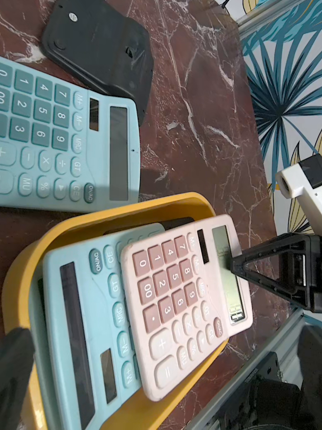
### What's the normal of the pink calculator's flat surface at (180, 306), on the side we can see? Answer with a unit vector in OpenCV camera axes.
(0.66, -0.16, -0.74)

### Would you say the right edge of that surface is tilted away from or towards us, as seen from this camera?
Away

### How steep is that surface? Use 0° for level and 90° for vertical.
7°

